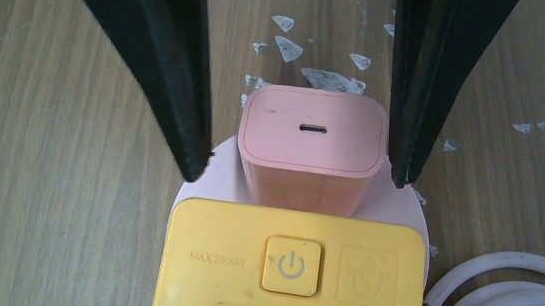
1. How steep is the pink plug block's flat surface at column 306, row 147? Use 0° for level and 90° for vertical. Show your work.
Normal (right, down, forward): (-0.02, -0.42, -0.91)
Up: (0.00, -0.40, -0.92)
Result: 2 deg
